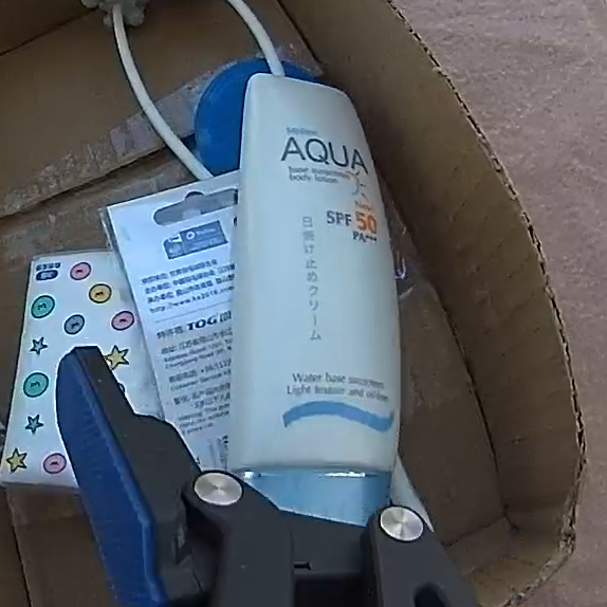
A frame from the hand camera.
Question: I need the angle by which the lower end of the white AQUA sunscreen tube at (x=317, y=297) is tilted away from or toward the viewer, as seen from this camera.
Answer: Toward by 27°.

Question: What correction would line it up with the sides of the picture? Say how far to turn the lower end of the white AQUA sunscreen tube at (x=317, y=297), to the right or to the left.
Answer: Turn it left by 2°.

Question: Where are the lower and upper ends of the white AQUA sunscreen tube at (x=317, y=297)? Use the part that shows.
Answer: (x=309, y=528) and (x=291, y=68)

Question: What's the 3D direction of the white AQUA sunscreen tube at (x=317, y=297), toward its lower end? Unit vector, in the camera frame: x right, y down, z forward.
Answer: x=0.05, y=0.92, z=-0.39

